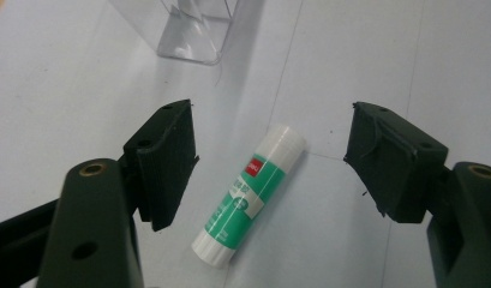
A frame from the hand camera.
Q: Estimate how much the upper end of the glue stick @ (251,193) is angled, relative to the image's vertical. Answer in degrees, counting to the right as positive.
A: 34
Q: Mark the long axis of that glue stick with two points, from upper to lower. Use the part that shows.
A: (294,130) and (203,261)
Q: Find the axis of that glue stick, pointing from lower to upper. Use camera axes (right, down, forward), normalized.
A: (0.57, -0.81, 0.11)
